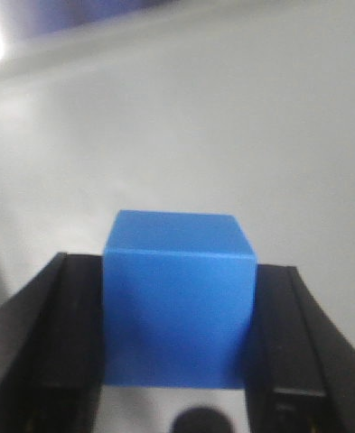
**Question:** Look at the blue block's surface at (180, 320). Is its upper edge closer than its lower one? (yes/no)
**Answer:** yes

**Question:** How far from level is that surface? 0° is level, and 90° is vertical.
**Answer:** 33°

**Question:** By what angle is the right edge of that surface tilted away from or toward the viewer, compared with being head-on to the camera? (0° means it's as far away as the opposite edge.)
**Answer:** away from the viewer by 2°

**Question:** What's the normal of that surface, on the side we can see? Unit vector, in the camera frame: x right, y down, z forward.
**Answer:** [0.03, 0.29, -0.96]

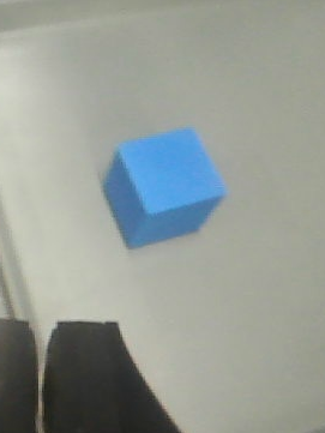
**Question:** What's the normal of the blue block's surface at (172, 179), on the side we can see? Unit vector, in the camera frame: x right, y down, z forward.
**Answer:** [0.24, -0.49, -0.84]

